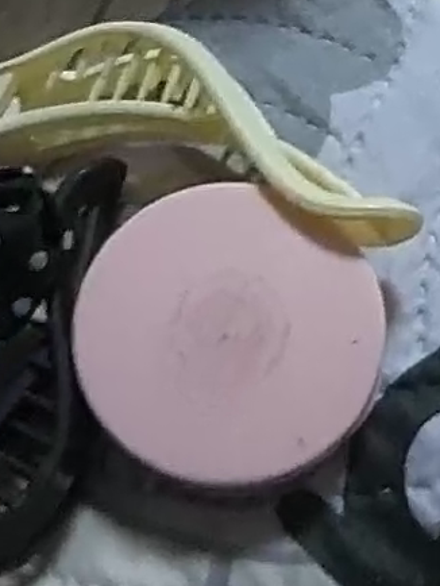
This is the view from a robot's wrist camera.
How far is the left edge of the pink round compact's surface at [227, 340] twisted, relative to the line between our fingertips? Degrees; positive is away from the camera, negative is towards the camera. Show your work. Normal (right, down, forward): [-0.13, -0.29, -0.95]
Line between the fingertips: [1.00, 0.00, -0.02]
Result: 7
